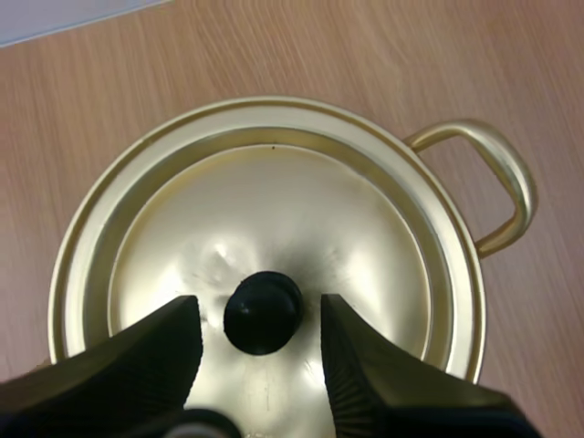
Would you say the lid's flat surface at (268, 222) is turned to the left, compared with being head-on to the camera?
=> Yes
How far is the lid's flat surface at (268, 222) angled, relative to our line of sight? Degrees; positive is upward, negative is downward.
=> 9
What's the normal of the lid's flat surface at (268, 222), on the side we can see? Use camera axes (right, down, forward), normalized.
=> x=-0.08, y=-0.16, z=-0.98
